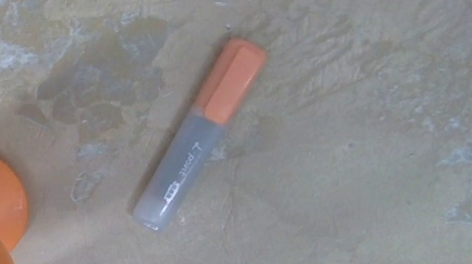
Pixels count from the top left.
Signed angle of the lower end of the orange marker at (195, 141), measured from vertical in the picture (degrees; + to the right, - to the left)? -30
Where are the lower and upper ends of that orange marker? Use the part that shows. (145, 226) and (252, 43)
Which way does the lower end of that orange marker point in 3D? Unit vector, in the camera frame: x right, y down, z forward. [-0.49, 0.87, -0.02]
